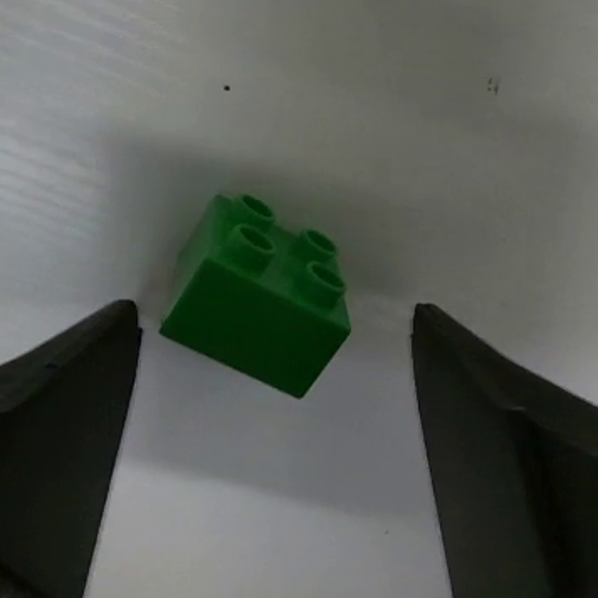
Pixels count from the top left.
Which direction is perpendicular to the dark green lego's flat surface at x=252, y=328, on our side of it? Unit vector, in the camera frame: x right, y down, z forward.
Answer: (-0.03, 0.49, -0.87)
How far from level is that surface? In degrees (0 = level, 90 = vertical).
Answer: 4°
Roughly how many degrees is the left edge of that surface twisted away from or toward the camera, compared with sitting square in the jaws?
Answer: 1° away from the camera
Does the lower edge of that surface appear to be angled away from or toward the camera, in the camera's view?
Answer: away from the camera
